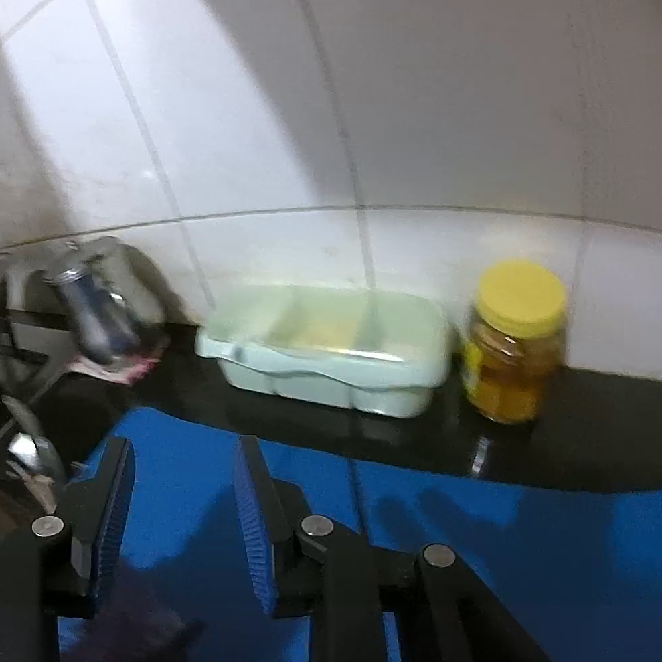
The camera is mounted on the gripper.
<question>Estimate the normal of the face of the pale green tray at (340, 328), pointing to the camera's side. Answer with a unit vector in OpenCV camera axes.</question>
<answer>[-0.13, -0.77, -0.62]</answer>
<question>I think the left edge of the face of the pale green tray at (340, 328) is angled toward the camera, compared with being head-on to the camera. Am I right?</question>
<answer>Nope.</answer>
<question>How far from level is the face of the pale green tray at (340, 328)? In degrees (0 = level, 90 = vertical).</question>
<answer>1 degree.</answer>
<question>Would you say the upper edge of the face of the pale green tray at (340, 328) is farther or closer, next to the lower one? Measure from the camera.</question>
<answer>Farther.</answer>
